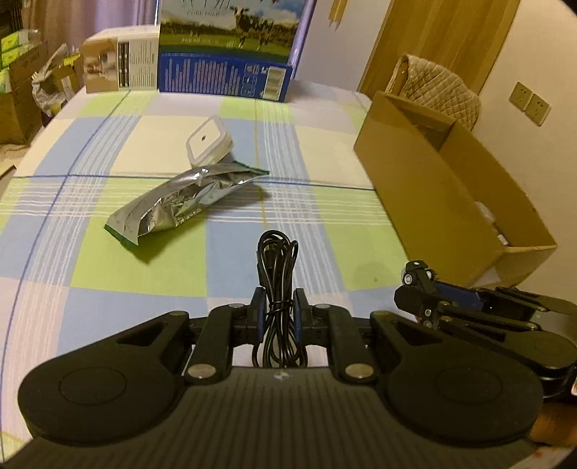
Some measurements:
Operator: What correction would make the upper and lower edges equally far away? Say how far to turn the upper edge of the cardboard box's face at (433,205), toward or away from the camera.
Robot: Turn it toward the camera by 3°.
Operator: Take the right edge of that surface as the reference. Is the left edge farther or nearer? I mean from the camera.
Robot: Farther.
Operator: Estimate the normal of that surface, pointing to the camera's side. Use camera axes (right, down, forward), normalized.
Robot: [-0.97, 0.00, -0.25]
